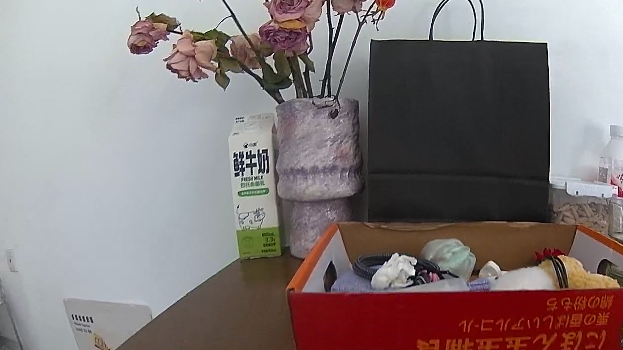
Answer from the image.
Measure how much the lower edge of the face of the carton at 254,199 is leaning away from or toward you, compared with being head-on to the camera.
Away by 7 degrees
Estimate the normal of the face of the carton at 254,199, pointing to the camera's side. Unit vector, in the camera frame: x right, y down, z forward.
(-0.06, 0.05, -1.00)
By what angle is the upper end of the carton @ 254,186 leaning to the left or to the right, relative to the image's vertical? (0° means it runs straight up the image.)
Left by 5 degrees
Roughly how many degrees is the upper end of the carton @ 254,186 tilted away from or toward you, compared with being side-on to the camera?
Toward by 3 degrees
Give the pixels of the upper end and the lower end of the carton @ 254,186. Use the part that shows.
250,115 and 262,258
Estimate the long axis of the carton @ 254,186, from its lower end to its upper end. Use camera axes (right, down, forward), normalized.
(-0.07, -1.00, -0.04)
